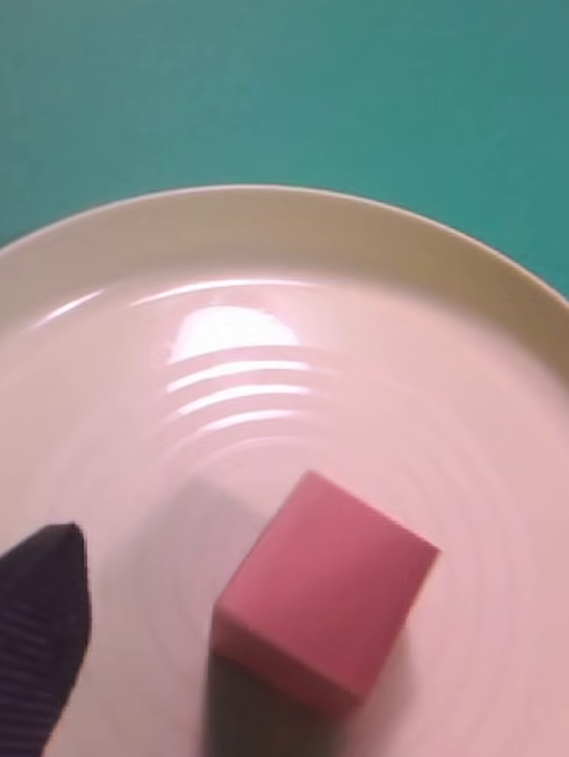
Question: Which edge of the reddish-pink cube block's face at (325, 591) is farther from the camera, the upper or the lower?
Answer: The upper edge

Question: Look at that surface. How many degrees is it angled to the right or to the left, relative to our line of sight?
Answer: 5° to the right

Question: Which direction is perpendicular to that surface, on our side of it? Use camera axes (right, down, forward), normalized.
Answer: (0.03, -0.51, -0.86)

